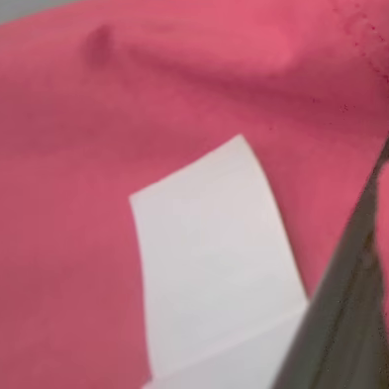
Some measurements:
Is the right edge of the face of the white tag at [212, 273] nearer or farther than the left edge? Nearer
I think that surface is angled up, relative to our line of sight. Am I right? Yes
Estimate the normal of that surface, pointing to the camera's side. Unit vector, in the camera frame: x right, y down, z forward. [-0.52, -0.30, -0.80]
